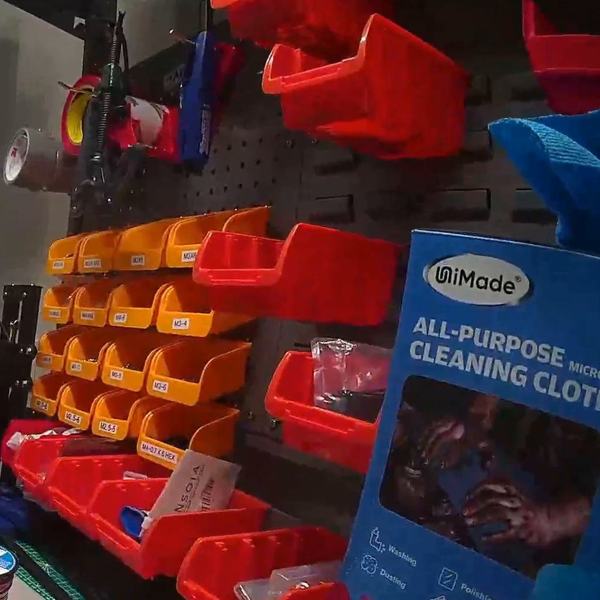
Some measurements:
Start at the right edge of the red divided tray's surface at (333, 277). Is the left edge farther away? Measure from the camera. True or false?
false

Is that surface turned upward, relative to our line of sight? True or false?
false

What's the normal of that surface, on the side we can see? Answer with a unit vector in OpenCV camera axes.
(0.75, 0.22, -0.63)

